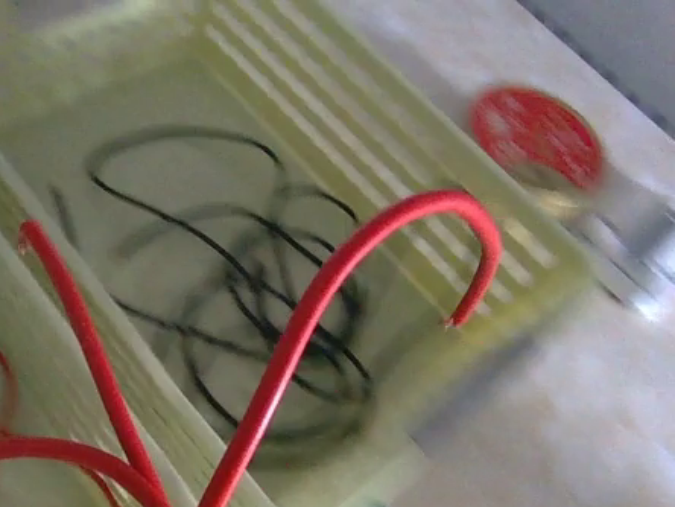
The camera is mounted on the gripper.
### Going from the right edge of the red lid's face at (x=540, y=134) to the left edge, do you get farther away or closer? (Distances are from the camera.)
closer

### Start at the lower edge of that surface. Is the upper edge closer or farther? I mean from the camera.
farther

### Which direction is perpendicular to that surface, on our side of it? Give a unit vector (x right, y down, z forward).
[0.38, -0.55, -0.74]

